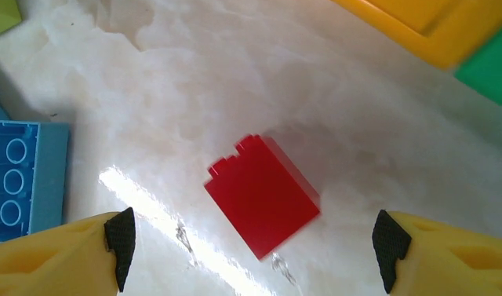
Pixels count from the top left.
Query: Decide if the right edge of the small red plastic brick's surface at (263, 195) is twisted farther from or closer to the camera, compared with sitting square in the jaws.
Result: Closer.
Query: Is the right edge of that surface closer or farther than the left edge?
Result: Closer.
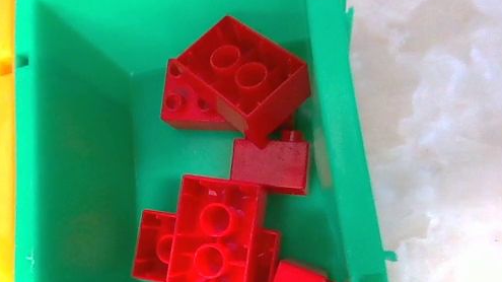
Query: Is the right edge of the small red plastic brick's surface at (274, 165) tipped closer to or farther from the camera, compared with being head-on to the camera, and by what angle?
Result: 8 degrees closer.
